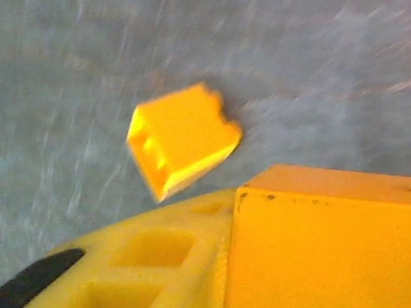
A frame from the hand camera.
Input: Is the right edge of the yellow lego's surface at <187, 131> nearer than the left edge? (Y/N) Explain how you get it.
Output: Normal (right, down, forward): x=0.23, y=-0.40, z=-0.89
Result: N
